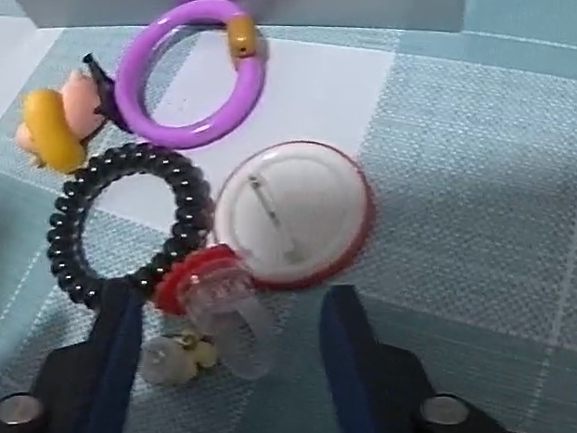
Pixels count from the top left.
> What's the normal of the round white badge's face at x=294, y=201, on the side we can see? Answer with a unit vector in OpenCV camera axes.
[-0.29, -0.43, -0.86]
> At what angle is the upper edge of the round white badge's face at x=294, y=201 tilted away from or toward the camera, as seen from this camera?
28 degrees away from the camera
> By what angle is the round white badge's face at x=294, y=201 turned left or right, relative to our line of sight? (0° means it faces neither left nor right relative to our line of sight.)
18 degrees left
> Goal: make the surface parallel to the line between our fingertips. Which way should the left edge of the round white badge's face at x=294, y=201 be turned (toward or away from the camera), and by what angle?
turn it 22 degrees toward the camera
